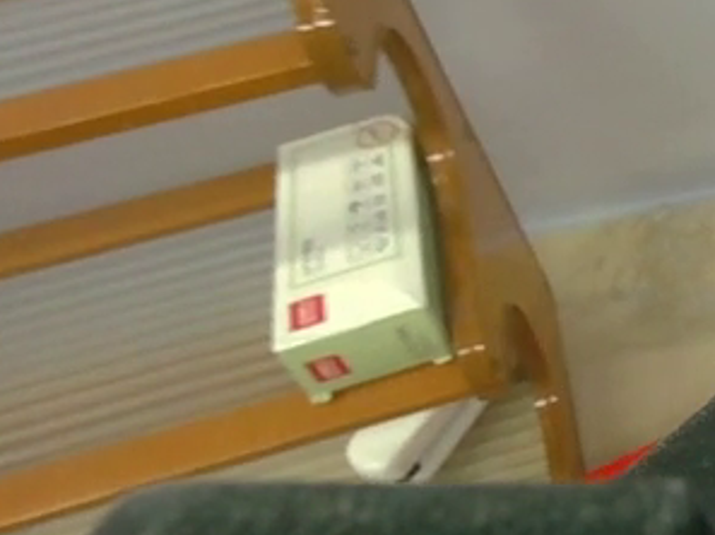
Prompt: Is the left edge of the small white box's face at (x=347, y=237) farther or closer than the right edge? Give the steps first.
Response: Normal (right, down, forward): (-0.39, -0.60, -0.70)
Result: Farther

